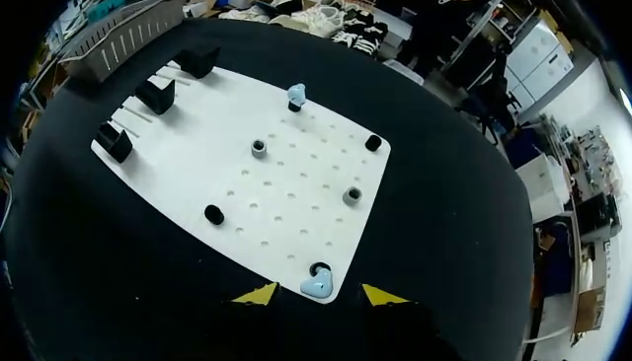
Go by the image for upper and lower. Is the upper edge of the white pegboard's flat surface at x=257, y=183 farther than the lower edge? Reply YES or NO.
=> YES
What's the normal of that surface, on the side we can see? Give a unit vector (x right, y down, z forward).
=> (0.21, -0.42, -0.88)
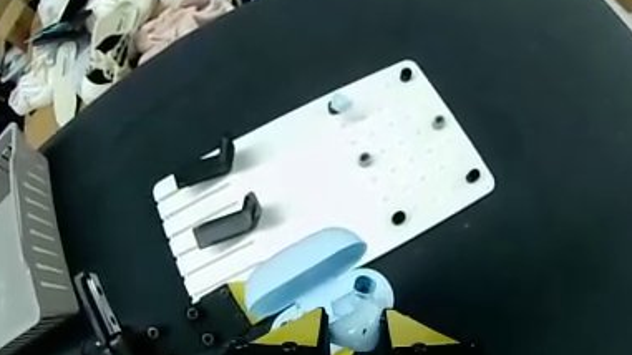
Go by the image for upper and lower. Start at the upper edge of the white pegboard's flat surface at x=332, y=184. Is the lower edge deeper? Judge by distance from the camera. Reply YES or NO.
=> NO
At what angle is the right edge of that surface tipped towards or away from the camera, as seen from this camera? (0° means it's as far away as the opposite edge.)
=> 4 degrees towards.
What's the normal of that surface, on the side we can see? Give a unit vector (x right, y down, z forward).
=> (-0.11, -0.29, -0.95)
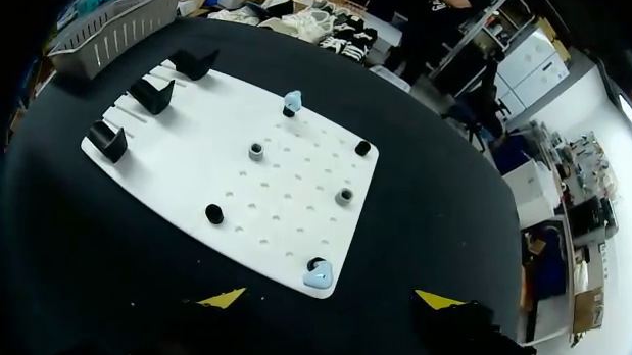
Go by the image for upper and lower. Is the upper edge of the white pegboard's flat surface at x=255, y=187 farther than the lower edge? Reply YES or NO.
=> YES
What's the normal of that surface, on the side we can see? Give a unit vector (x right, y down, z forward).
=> (0.29, -0.47, -0.83)
